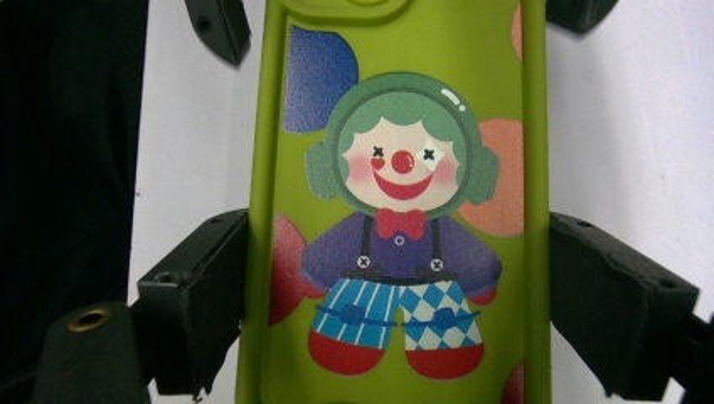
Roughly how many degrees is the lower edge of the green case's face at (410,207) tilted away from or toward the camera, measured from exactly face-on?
toward by 3°
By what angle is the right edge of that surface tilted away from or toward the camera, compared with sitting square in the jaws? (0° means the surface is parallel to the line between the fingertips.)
toward by 2°
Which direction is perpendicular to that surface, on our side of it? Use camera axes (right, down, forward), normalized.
(-0.03, -0.07, -1.00)
